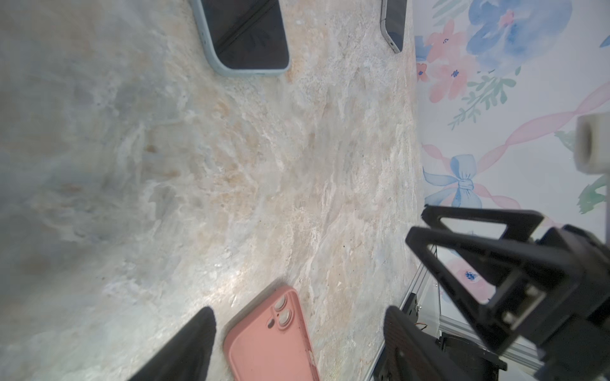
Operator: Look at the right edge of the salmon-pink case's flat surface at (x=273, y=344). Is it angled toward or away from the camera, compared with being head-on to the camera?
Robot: Away
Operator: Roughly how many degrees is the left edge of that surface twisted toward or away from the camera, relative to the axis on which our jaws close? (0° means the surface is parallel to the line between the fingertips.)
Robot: Toward by 44°
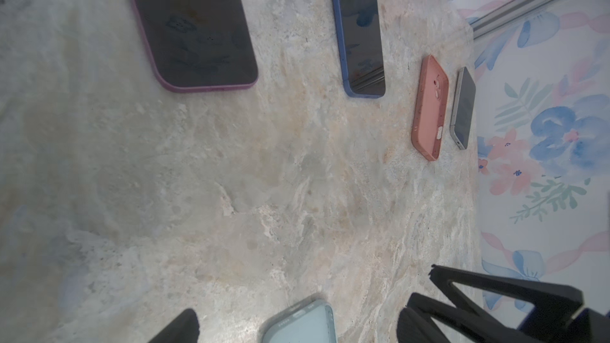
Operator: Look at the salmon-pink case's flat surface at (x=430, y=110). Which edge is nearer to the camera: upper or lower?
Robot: Lower
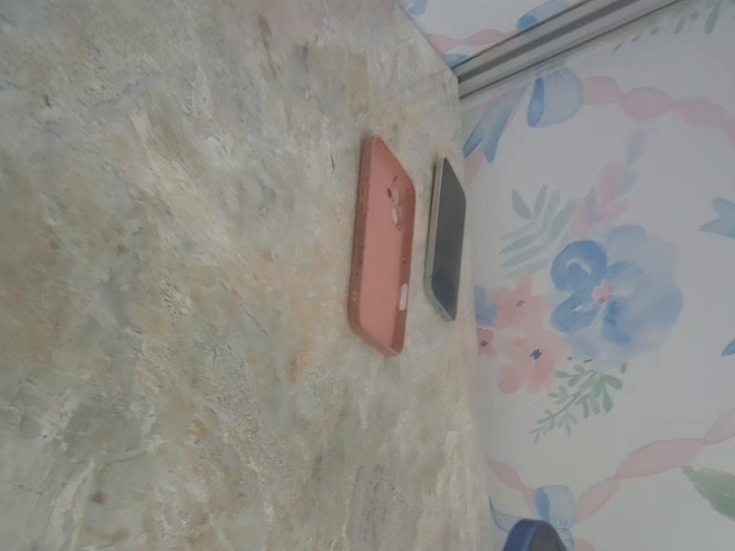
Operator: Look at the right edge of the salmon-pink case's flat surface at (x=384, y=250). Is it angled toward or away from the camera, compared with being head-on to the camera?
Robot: Away
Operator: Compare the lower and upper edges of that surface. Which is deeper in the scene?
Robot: Upper
